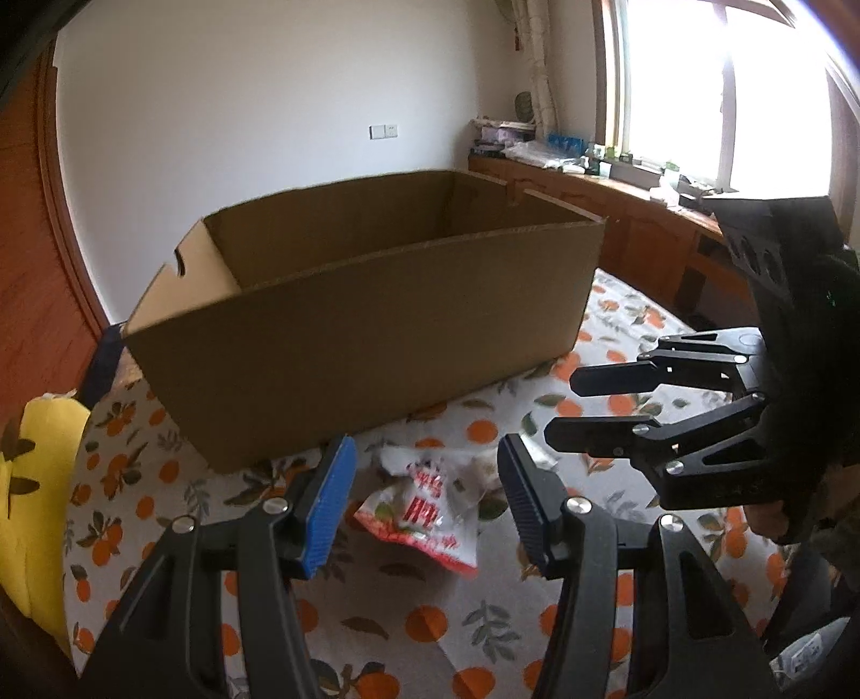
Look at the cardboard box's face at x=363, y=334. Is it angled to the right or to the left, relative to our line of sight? To the right.
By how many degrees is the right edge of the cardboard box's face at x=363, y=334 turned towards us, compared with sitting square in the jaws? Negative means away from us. -25
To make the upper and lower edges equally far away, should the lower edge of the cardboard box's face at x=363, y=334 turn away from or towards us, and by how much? Turn it 36 degrees towards us.
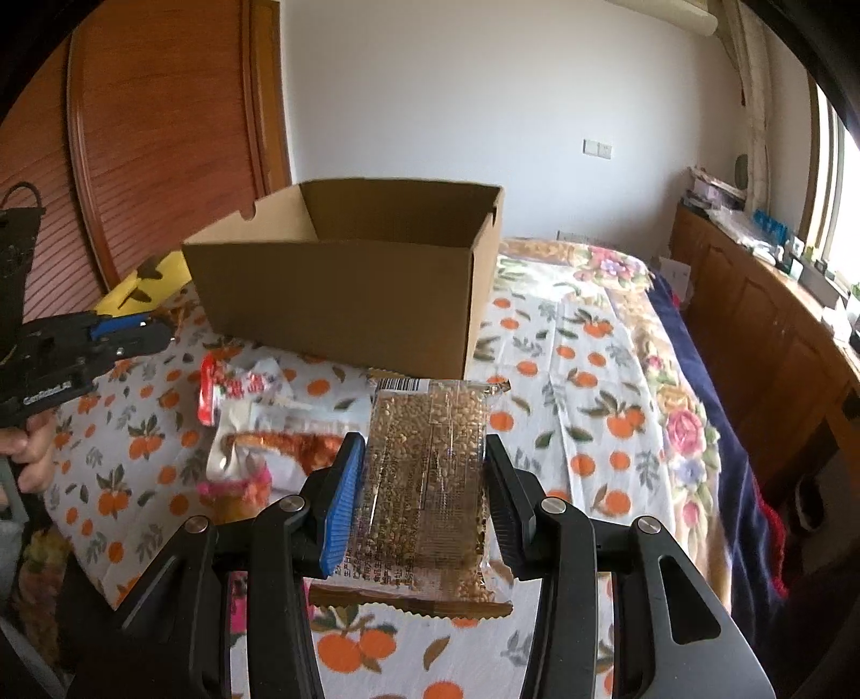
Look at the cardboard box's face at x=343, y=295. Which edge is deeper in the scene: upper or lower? The lower edge.
